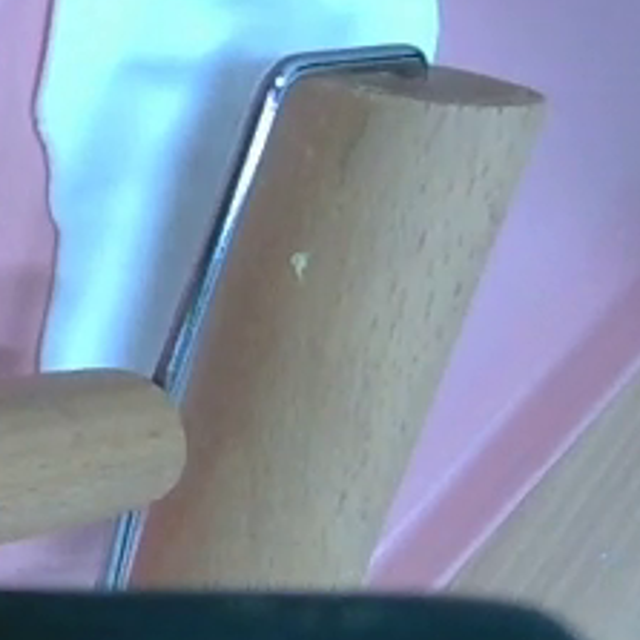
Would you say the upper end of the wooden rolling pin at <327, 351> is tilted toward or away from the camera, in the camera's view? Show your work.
Ends: upper <423, 65>; lower <234, 623>
Axis, lower to upper (right, down, forward): (0.25, -0.91, -0.33)
Result: Toward the camera.
